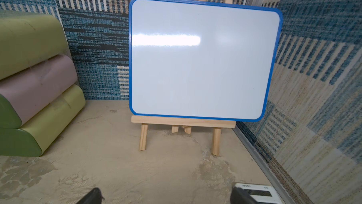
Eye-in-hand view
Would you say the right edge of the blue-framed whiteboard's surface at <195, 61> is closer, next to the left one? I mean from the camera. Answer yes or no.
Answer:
No
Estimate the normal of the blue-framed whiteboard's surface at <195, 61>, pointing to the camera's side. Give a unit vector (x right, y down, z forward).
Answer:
[0.12, 0.10, -0.99]
